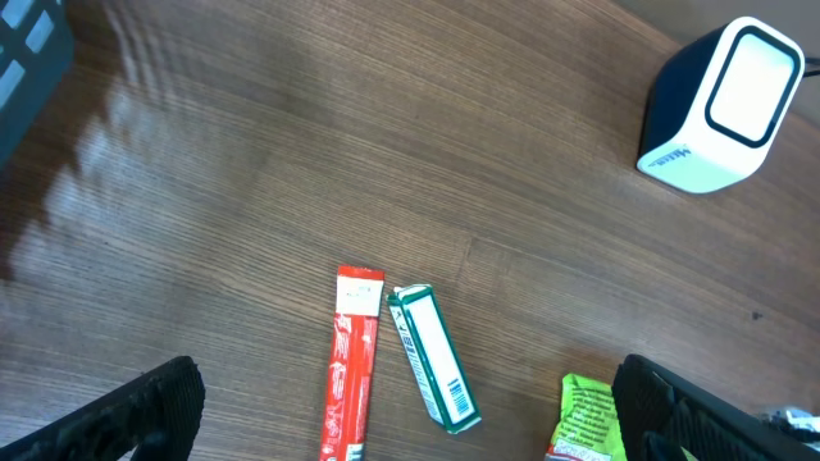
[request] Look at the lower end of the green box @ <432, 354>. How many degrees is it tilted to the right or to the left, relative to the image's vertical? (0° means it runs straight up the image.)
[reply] 19 deg right.
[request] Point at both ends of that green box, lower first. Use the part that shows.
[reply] <459, 432> and <407, 283>
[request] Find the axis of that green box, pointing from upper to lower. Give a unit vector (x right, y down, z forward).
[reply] (0.33, 0.94, -0.04)
